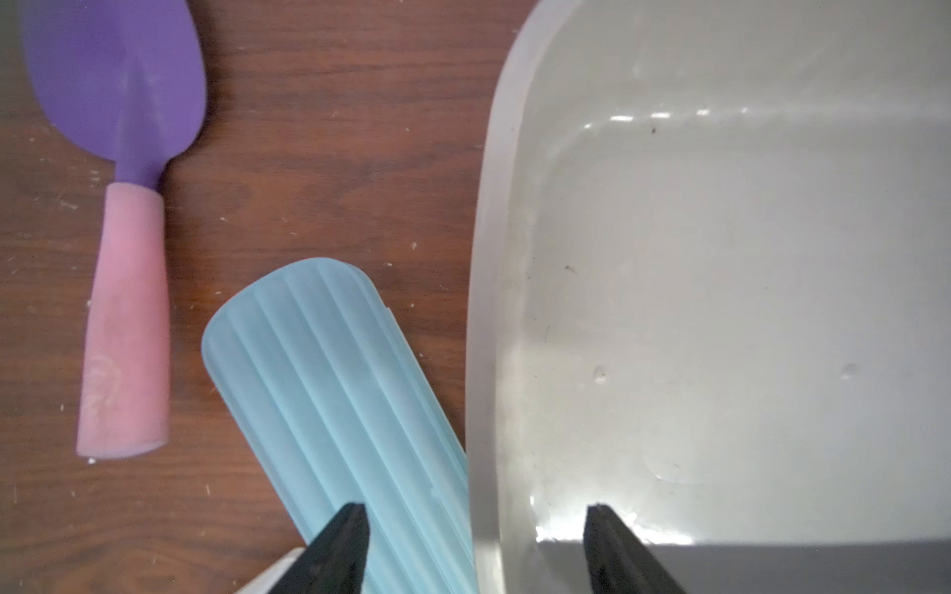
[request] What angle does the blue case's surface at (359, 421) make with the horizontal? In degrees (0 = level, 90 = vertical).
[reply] 1 degree
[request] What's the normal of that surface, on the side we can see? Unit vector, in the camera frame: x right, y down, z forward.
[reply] x=-0.01, y=0.02, z=-1.00
